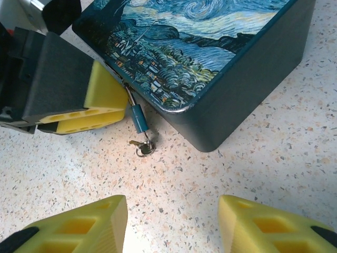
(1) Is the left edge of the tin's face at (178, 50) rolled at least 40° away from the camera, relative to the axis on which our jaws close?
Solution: No.
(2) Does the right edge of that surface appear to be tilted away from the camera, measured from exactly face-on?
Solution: No.
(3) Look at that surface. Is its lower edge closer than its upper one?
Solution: Yes.
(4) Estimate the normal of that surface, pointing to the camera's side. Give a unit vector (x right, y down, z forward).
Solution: (-0.38, -0.41, -0.83)
